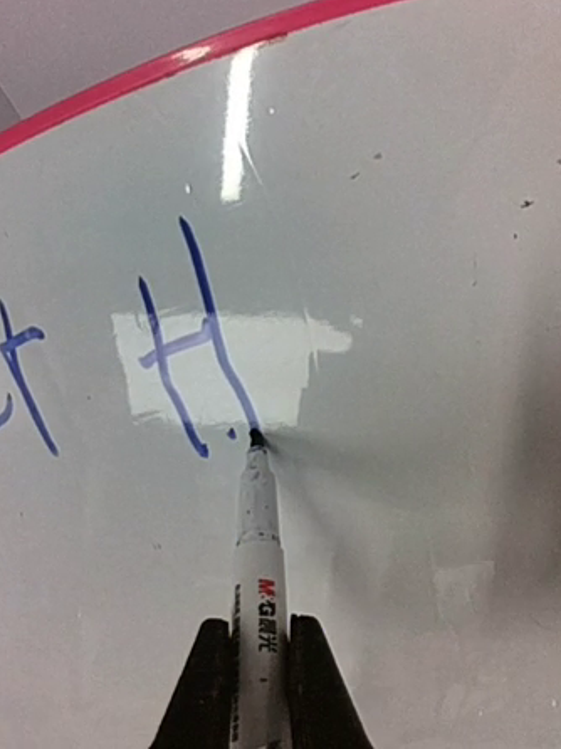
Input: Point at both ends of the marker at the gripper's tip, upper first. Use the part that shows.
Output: x=256, y=429 and x=263, y=748
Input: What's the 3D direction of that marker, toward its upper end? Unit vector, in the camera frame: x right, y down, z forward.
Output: (-0.05, -0.39, 0.92)
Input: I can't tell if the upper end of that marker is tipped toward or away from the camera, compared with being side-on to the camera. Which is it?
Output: away
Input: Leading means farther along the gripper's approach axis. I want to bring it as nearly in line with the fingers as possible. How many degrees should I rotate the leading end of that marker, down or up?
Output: turn it 6° up
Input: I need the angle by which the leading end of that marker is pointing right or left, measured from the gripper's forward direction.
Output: 1° left
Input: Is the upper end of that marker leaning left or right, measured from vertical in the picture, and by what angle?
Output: 1° left
